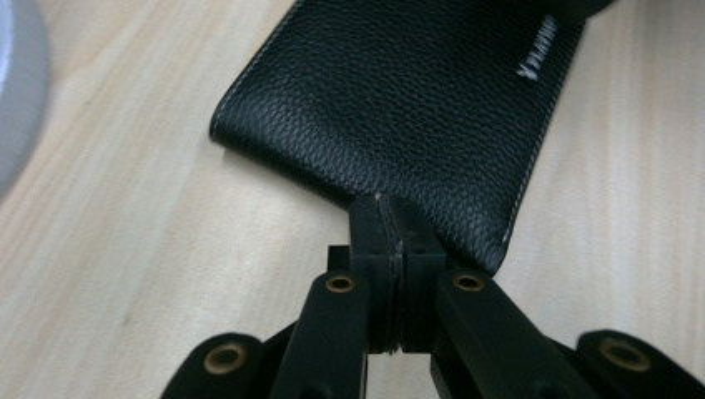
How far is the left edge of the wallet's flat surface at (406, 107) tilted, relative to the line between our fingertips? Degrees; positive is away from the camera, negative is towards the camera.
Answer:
-5
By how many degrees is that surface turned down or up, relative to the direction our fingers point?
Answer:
34° up.
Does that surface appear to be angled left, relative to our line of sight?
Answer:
No.
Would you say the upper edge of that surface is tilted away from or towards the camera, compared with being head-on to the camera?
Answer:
Away.
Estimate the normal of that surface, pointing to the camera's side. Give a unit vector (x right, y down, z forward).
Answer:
(0.09, -0.29, -0.95)
